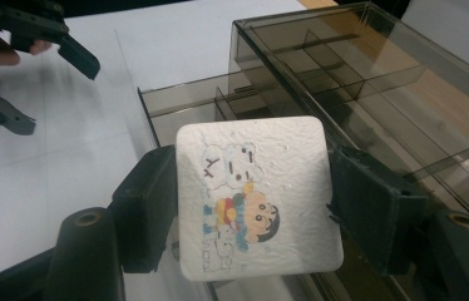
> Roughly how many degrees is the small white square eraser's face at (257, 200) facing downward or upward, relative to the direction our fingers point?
up by 29 degrees
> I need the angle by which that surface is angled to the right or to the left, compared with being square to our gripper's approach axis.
0 degrees
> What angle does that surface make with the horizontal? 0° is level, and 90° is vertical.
26 degrees
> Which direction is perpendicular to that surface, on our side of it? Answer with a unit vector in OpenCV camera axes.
x=0.03, y=-0.20, z=-0.98
